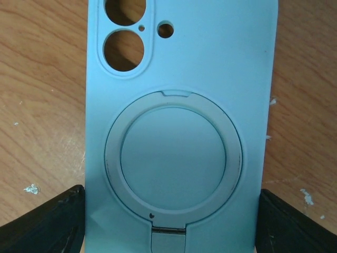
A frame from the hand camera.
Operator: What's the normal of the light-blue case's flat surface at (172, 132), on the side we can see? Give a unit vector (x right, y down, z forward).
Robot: x=-0.03, y=0.08, z=-1.00
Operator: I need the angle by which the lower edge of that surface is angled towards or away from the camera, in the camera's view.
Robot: Away from the camera by 6°.
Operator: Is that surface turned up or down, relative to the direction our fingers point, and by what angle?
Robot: Up by 23°.
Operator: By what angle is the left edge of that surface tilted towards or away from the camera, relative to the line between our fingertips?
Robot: Away from the camera by 1°.
